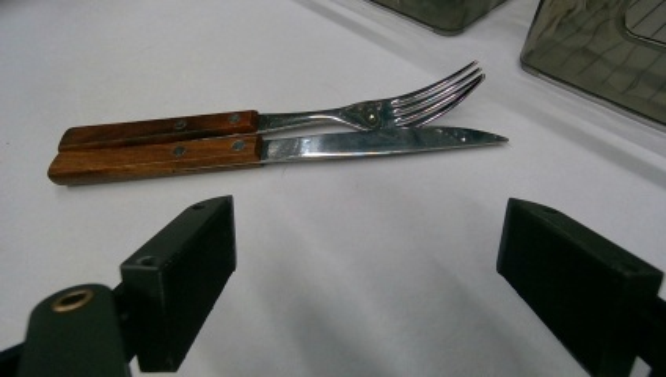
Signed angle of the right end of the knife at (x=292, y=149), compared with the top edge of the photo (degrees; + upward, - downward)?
5

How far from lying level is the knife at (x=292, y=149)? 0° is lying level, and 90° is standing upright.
3°.

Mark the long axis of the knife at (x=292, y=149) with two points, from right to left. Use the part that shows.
(x=506, y=132) and (x=47, y=169)

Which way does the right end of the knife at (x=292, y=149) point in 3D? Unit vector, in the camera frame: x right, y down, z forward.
[1.00, -0.08, 0.00]

